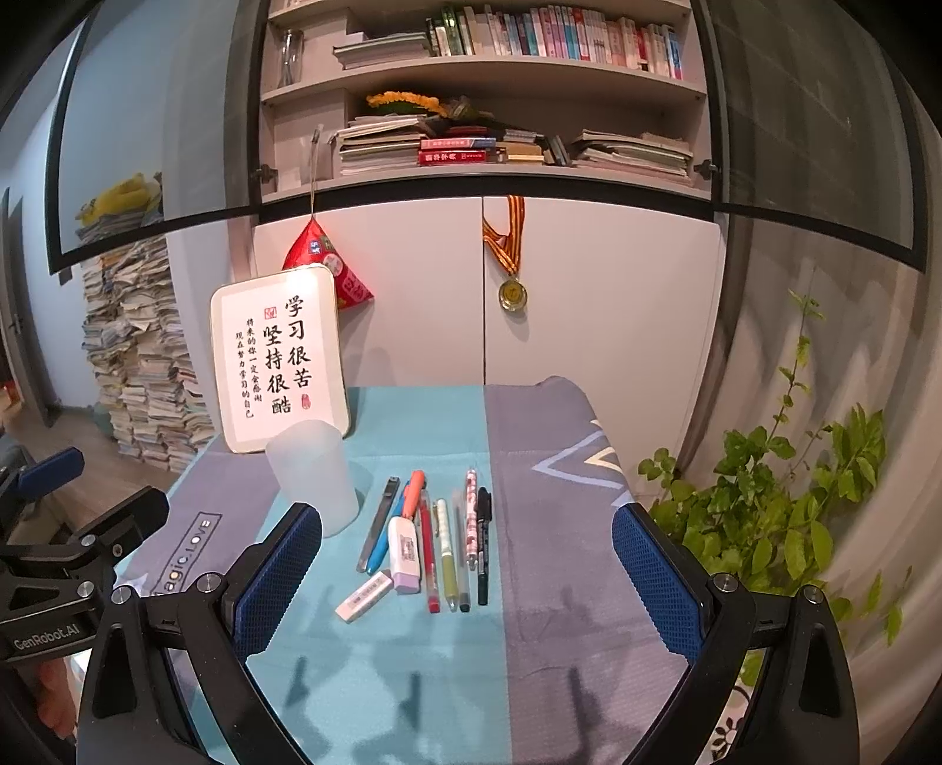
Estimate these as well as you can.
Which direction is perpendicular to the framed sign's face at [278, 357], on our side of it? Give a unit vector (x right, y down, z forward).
x=0.23, y=0.01, z=-0.97
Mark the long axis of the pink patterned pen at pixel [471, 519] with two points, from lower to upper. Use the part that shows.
[471, 570] and [470, 468]
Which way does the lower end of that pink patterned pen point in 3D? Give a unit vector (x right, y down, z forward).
x=0.01, y=0.46, z=-0.89
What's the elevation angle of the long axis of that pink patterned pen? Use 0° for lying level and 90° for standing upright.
0°.
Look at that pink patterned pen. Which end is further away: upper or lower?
Upper.
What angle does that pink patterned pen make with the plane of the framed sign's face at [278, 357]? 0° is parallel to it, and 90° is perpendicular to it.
60°.
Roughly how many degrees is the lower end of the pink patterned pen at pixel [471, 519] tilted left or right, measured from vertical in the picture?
1° right.
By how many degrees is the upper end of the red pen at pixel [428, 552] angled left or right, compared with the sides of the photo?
6° left.
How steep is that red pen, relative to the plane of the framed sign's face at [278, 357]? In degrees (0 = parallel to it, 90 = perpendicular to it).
63°.
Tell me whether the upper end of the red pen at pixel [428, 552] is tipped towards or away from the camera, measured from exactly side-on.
Away.
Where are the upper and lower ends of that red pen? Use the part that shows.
[423, 490] and [435, 613]
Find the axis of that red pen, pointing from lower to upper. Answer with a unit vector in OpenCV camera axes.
x=-0.15, y=-0.47, z=0.87
